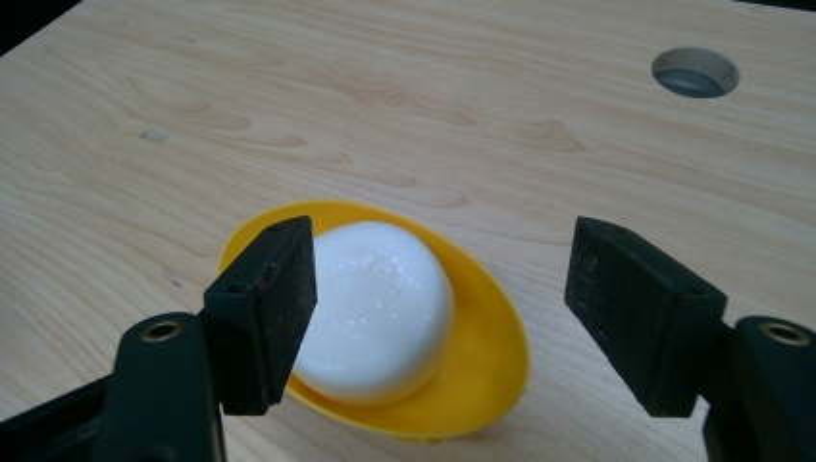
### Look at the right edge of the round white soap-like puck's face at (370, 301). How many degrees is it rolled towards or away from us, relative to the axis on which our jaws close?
towards by 8 degrees

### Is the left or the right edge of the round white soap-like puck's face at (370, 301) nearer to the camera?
right

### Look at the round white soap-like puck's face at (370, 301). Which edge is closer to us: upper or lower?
lower

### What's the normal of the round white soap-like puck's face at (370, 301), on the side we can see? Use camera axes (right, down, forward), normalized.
(-0.12, -0.51, -0.85)

